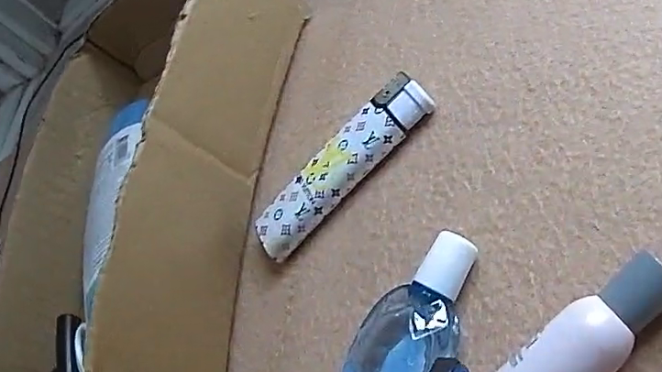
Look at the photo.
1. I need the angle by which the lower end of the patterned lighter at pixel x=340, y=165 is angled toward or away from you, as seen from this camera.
11 degrees away from me
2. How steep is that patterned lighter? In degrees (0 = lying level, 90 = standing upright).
0 degrees
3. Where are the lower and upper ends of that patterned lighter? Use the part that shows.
x=263, y=248 and x=421, y=87
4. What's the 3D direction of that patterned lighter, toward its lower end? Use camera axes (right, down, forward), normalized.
(-0.69, 0.69, 0.22)
